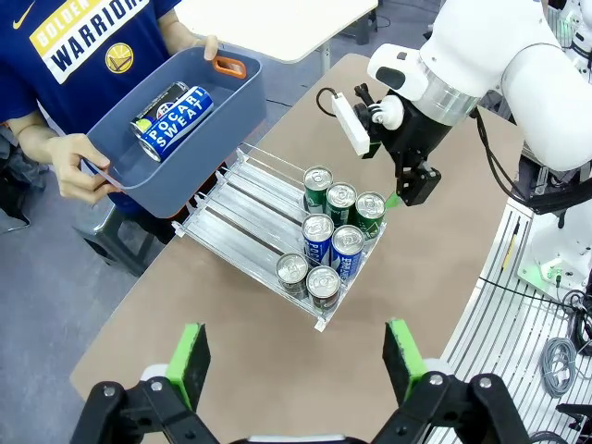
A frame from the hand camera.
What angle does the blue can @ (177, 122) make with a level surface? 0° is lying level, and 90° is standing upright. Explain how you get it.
Ends: right (208, 92); left (147, 153)
Axis, left to right (right, down, forward): [0.59, -0.76, 0.27]
Up: [-0.09, -0.46, -0.89]
Result: 3°

